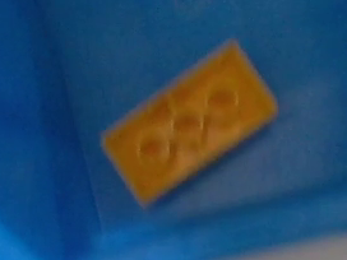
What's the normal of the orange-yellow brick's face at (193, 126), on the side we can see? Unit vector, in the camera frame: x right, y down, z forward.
(-0.11, -0.26, -0.96)

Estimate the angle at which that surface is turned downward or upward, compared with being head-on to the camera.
up by 15 degrees

